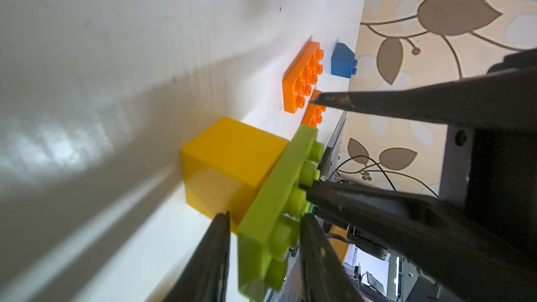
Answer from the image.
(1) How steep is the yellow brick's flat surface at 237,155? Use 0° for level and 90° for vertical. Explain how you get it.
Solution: Normal (right, down, forward): [0.08, -0.74, -0.66]
Up: [0.88, 0.35, -0.34]
Result: 88°
